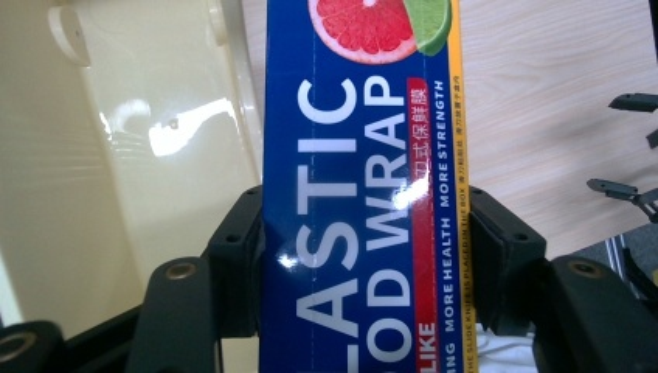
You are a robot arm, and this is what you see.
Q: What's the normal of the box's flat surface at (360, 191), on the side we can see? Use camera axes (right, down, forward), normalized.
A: [0.02, -0.13, -0.99]
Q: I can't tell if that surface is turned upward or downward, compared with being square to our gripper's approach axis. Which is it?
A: up
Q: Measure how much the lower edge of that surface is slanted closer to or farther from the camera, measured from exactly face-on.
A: closer by 7 deg
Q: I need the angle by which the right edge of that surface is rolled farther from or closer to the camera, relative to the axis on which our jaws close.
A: farther by 1 deg
